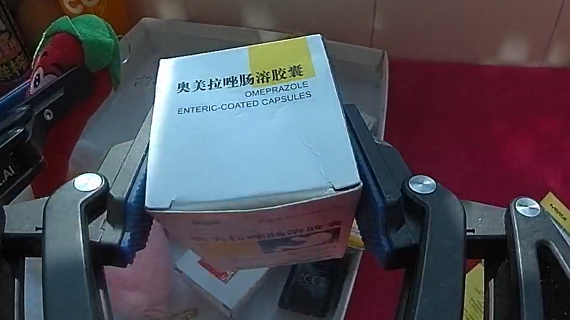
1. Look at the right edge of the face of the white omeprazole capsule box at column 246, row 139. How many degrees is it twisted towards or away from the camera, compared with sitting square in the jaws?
towards the camera by 8 degrees
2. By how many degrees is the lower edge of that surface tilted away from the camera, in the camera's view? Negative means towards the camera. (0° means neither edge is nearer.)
-30
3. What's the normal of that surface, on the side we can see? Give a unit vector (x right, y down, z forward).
[-0.06, -0.44, -0.90]
